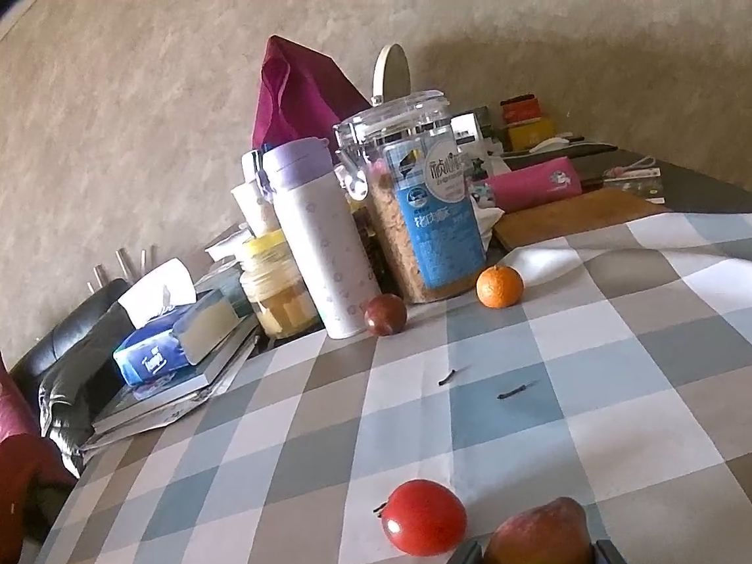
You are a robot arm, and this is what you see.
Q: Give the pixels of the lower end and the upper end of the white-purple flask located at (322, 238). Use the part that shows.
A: (361, 333) and (288, 142)
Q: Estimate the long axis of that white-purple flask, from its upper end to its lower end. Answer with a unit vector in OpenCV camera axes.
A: x=0.36, y=0.90, z=0.23
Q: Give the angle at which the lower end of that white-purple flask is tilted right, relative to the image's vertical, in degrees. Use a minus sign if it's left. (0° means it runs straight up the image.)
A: 21
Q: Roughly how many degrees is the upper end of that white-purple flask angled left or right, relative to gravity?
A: right by 1 degree
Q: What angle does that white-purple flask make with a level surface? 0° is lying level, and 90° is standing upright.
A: 87 degrees
